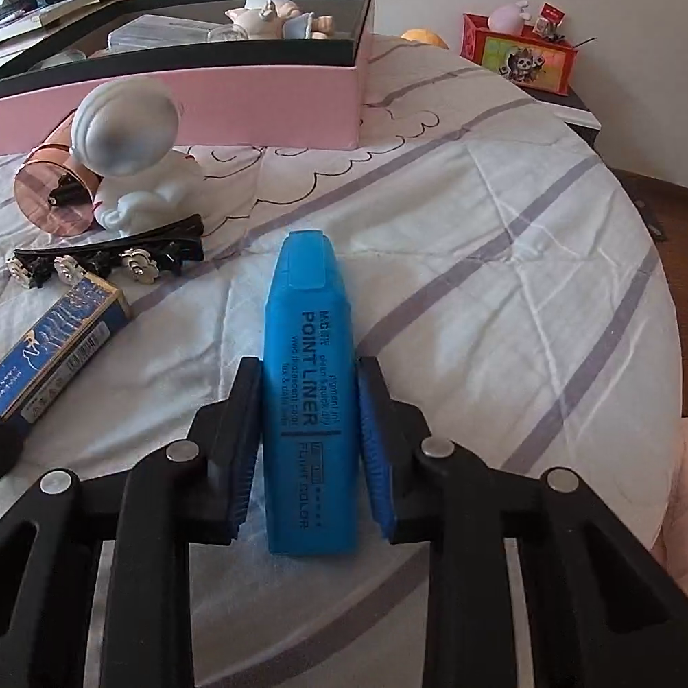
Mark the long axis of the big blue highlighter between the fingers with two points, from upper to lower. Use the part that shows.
<305, 230> and <317, 557>
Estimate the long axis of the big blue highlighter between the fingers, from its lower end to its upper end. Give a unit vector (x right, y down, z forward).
[-0.07, -0.90, 0.43]
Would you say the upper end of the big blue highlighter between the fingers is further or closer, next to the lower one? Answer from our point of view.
further
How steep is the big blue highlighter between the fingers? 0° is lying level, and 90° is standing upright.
8°
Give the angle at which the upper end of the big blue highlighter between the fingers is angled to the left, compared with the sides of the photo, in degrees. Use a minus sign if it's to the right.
2
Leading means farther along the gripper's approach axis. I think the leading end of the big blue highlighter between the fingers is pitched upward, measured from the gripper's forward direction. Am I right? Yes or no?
yes
